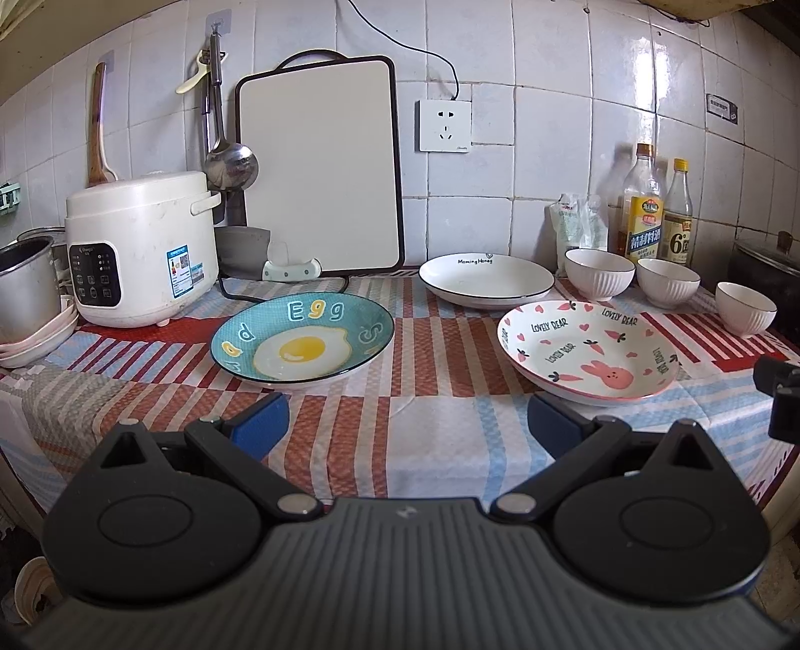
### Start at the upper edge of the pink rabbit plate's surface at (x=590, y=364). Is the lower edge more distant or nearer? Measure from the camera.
Nearer.

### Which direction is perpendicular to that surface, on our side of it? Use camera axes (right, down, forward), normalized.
x=-0.03, y=-0.89, z=-0.46

